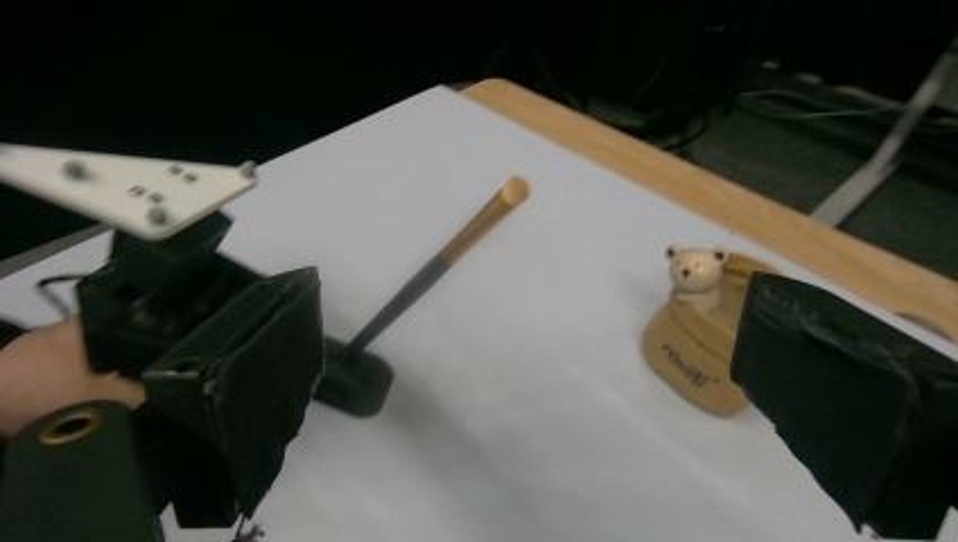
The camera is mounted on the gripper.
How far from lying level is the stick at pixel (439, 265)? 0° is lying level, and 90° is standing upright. 50°
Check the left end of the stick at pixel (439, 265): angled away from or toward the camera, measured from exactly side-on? away
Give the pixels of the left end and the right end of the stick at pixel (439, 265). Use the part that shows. (351, 351) and (526, 180)
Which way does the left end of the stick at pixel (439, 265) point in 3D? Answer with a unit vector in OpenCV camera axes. (-0.63, 0.57, 0.52)
